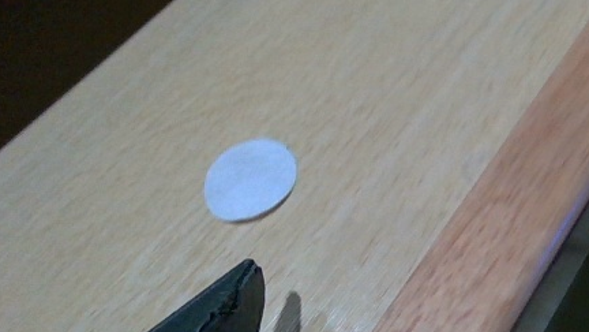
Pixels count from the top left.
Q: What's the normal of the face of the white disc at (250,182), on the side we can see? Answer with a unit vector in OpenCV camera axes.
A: [-0.36, -0.54, -0.77]
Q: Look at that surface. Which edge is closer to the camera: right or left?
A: Right
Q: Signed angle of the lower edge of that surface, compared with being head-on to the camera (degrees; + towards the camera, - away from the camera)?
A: 34
